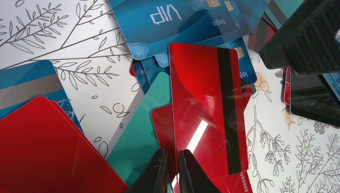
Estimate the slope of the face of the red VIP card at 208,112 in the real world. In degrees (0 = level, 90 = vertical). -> 1°
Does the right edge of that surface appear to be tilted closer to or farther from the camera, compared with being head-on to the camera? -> Farther
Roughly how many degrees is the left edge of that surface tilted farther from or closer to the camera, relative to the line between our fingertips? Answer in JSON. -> {"direction": "closer", "degrees": 23}
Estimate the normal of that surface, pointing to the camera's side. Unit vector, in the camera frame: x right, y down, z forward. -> x=0.37, y=-0.11, z=-0.92
